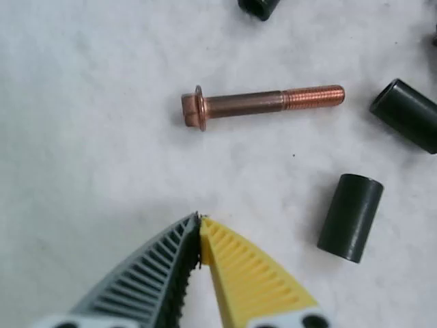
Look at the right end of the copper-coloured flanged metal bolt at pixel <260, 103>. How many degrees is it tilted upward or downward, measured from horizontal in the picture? up by 6 degrees
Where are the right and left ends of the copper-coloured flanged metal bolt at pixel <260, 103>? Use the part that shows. <345, 94> and <182, 111>
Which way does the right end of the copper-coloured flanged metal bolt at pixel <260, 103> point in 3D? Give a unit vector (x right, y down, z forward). (0.99, -0.11, 0.03)
